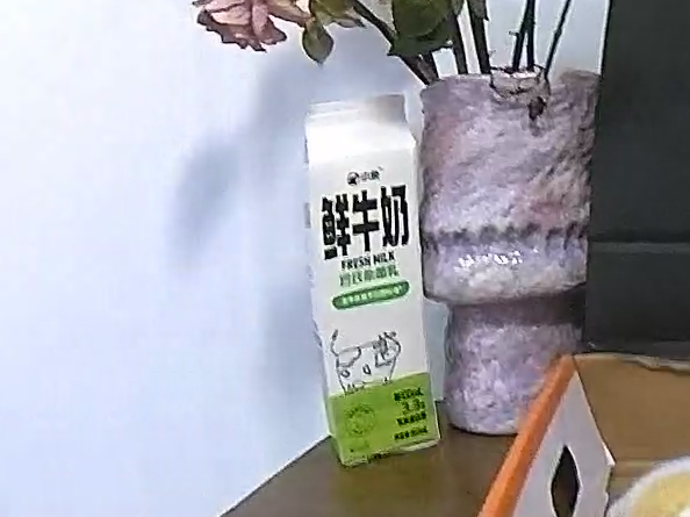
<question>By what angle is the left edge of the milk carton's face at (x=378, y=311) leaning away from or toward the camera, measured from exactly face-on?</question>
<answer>toward by 9°</answer>
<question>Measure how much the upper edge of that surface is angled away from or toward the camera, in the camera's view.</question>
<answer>toward by 7°</answer>
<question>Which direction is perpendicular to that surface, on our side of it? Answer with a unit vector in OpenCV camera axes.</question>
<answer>[0.11, 0.06, -0.99]</answer>
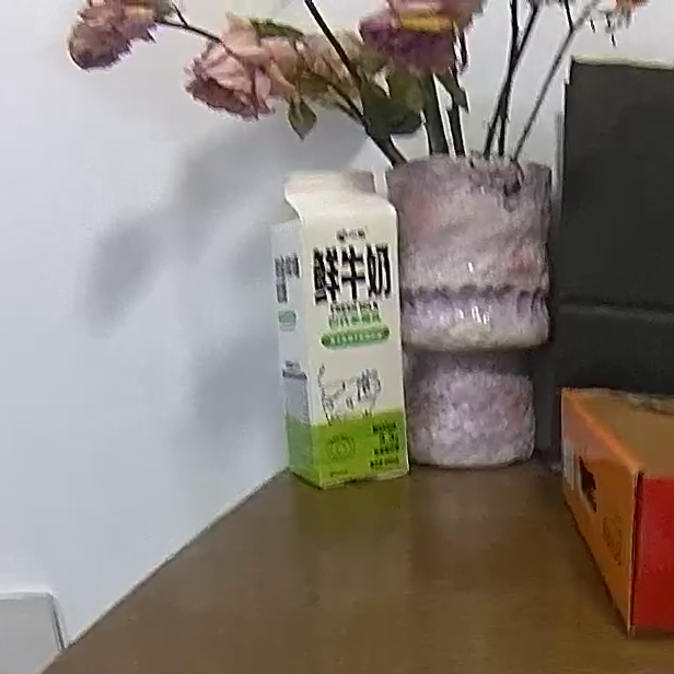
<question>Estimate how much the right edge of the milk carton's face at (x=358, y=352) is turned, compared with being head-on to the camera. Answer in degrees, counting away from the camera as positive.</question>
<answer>22</answer>
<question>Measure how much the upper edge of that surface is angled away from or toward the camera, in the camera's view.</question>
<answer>toward by 3°</answer>
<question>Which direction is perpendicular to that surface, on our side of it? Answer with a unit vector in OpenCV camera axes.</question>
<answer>[0.35, 0.03, -0.94]</answer>
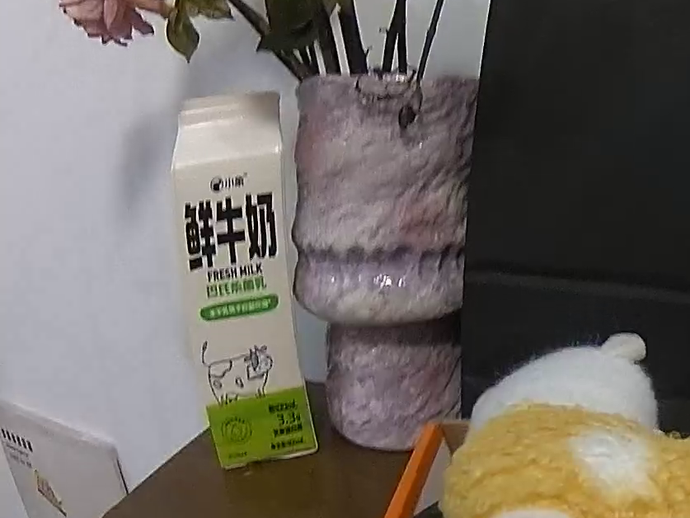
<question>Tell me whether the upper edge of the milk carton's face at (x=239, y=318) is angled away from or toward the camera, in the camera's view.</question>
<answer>toward</answer>
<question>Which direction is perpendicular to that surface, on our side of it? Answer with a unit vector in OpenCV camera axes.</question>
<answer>[0.13, 0.19, -0.97]</answer>
